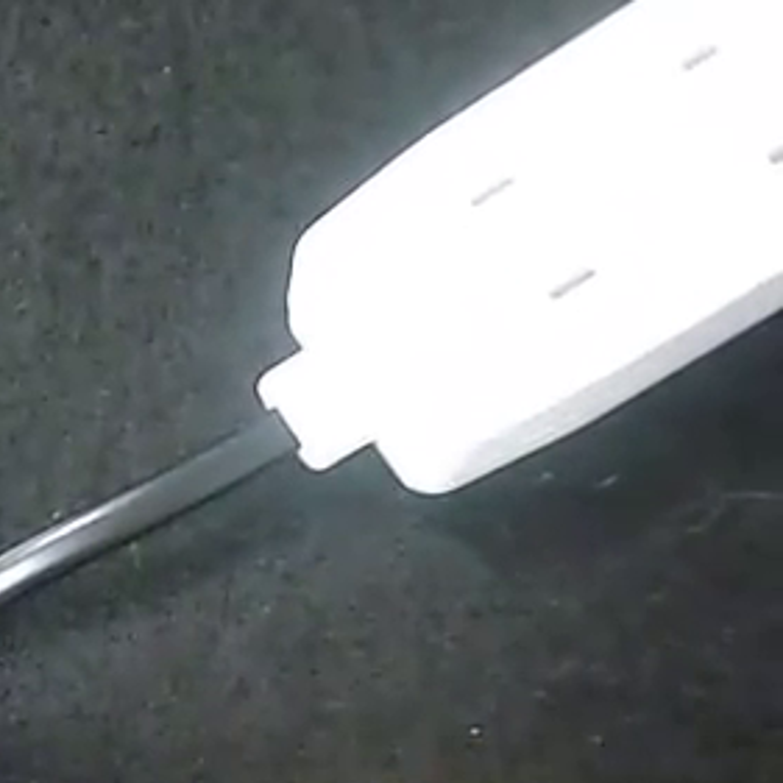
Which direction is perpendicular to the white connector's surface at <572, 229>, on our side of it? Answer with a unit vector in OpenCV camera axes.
(-0.01, -0.29, -0.96)
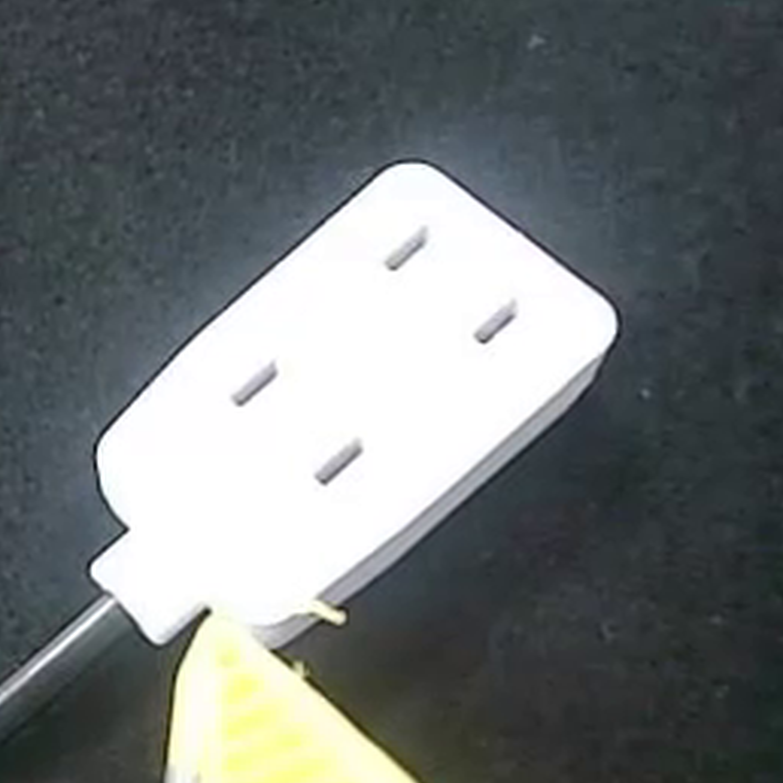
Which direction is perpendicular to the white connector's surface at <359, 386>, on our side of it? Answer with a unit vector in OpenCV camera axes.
(0.10, -0.31, -0.95)
